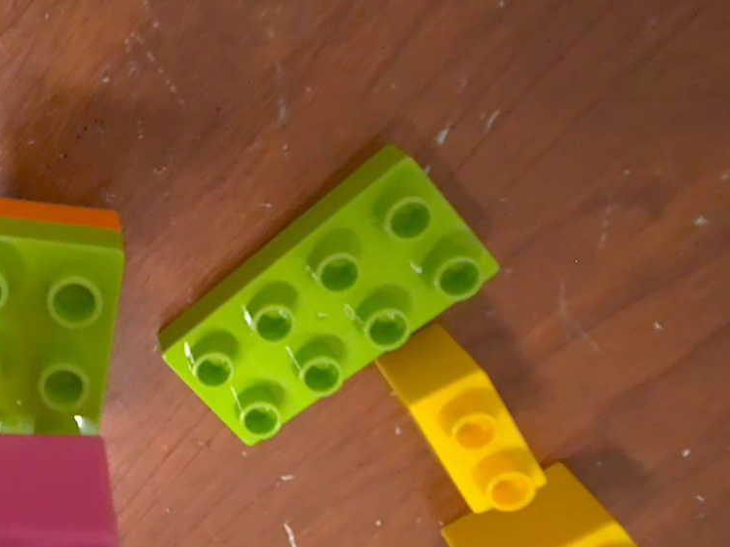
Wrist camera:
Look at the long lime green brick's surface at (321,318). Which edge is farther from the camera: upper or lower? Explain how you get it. Normal (right, down, forward): x=0.33, y=0.38, z=-0.86
Result: lower
